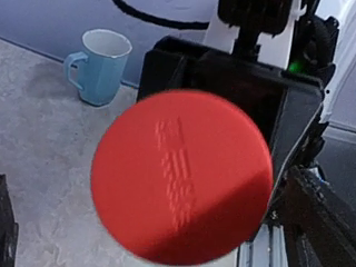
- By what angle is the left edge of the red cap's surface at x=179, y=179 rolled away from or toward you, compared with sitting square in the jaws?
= away from me by 5°
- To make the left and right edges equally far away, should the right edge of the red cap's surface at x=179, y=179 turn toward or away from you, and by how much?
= turn it away from me by 1°
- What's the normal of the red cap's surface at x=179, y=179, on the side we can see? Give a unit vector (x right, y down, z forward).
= x=-0.02, y=0.06, z=-1.00
